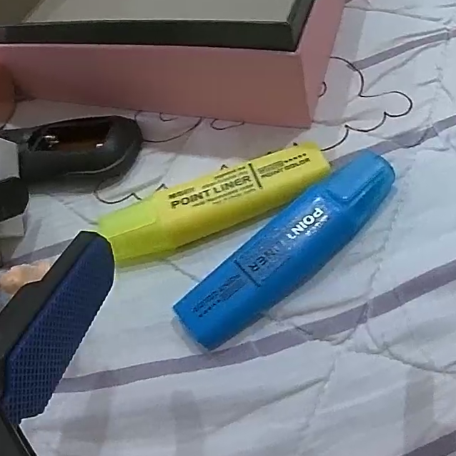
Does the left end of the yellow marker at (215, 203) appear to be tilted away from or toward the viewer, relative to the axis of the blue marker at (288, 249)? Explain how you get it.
Ends: left (103, 244); right (326, 159)
Axis, right to left (right, down, forward): (-0.93, 0.37, 0.01)
Other ends: left (189, 333); right (385, 160)
Other axis, right to left: (-0.76, 0.63, -0.12)
Result: away
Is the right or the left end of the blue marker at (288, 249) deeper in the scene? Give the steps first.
Ends: right (385, 160); left (189, 333)
Axis, left to right (right, down, forward): (0.76, -0.63, 0.12)
Result: right
